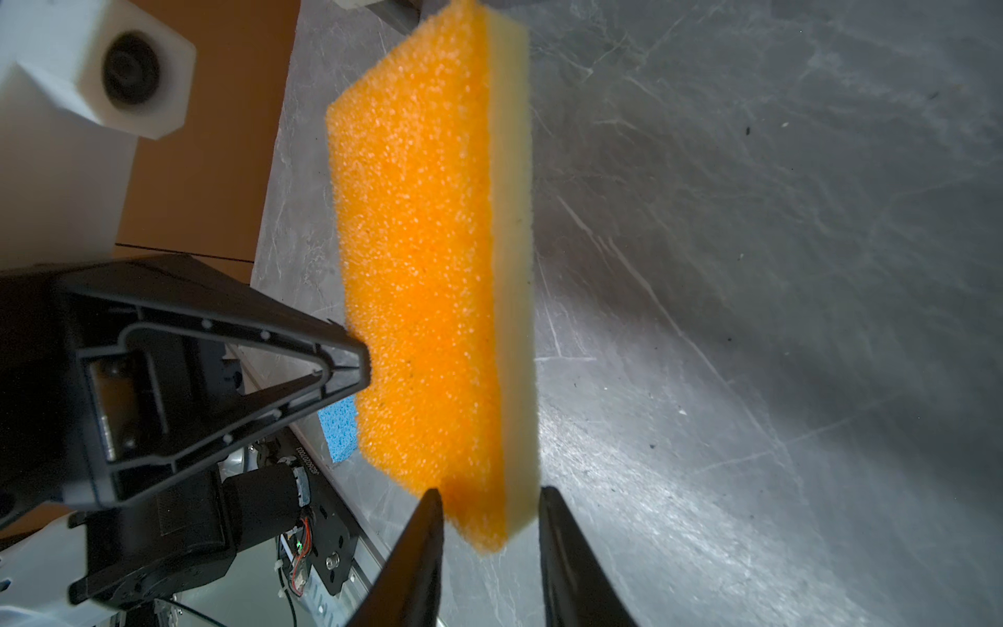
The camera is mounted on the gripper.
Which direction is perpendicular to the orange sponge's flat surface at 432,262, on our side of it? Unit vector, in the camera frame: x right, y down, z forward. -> [-0.69, 0.14, -0.71]
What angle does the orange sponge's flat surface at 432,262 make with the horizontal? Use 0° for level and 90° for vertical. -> 13°
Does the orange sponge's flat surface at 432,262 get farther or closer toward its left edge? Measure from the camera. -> farther
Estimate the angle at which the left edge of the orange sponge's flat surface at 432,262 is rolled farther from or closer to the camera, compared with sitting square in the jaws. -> farther by 46°
